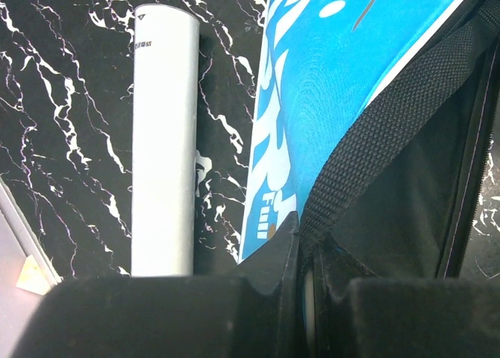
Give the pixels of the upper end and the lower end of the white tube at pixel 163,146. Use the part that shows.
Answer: 166,5 and 162,277
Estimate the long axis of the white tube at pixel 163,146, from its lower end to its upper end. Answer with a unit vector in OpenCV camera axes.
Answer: (0.04, -1.00, -0.09)
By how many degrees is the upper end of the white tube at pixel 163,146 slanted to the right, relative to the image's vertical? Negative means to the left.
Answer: 1
